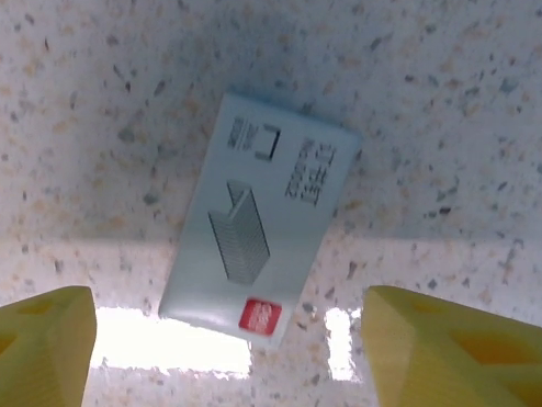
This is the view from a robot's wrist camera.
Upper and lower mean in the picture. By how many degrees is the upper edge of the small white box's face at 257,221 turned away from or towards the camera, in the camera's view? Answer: 20° towards.
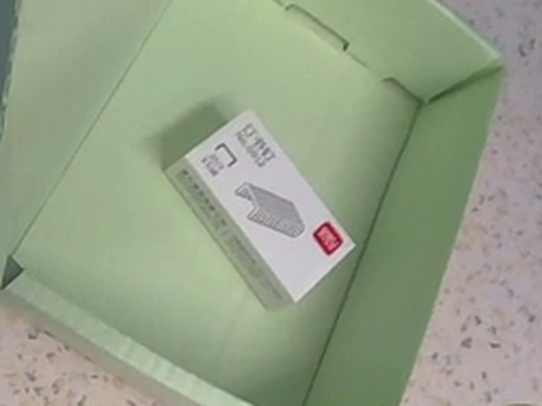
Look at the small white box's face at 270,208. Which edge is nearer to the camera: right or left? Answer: Left.
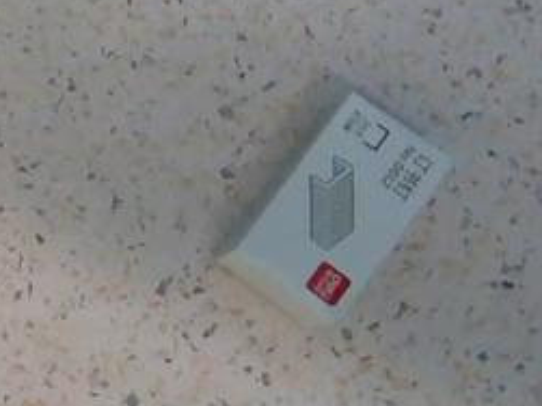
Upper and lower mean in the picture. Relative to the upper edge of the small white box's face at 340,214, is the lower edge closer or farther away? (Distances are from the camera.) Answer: Closer.
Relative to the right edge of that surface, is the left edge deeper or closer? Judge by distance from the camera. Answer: Closer.
